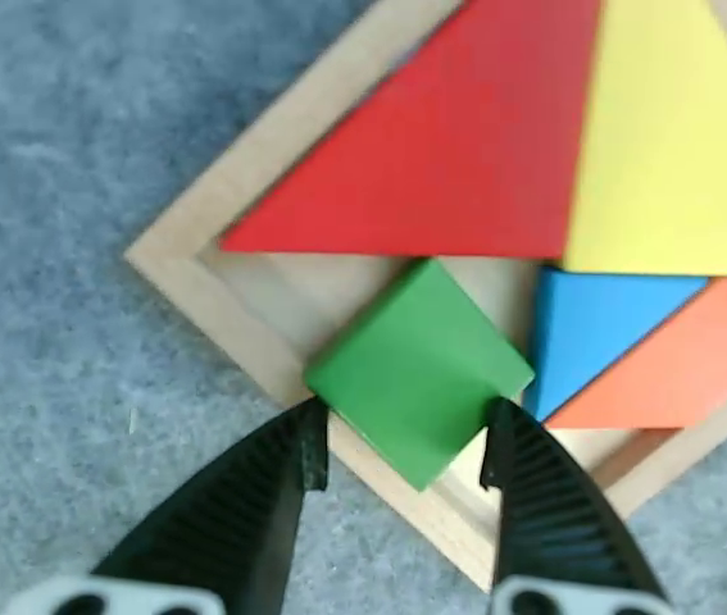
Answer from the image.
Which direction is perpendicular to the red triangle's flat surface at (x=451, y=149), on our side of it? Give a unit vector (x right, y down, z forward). x=0.04, y=0.27, z=-0.96
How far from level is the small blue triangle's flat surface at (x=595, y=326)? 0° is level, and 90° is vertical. 1°
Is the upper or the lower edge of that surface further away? Lower
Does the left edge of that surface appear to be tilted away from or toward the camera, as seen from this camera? Toward
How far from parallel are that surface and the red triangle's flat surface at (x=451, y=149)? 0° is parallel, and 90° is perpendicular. 2°
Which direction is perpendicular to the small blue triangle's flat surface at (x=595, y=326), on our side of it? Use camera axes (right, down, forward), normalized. x=0.07, y=0.28, z=-0.96
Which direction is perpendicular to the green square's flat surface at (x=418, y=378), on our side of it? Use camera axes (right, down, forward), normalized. x=0.09, y=0.25, z=-0.96
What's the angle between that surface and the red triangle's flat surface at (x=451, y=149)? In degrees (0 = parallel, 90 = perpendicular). 3°
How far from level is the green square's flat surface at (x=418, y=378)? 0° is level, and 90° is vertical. 2°
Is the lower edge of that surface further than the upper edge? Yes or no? Yes
